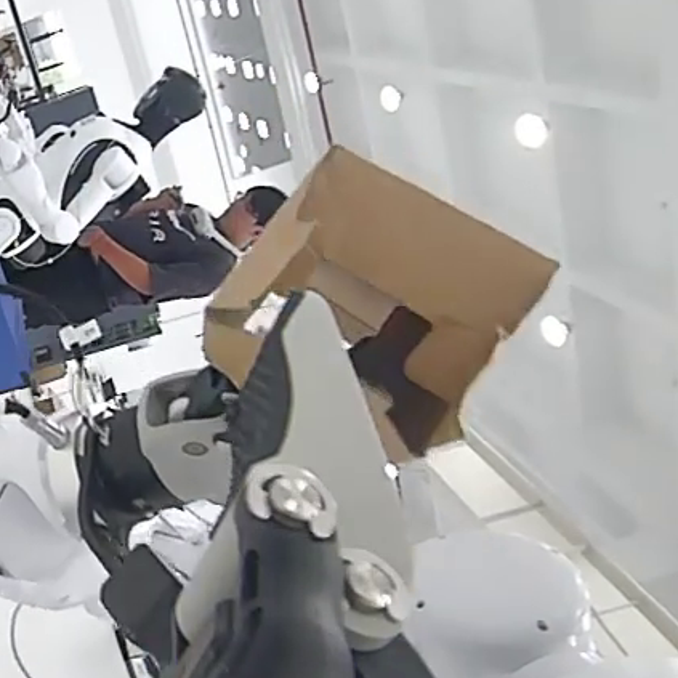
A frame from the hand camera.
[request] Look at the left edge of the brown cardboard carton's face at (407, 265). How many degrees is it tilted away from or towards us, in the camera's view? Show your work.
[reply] Normal (right, down, forward): (0.04, -0.14, -0.99)
Result: Towards by 6°.
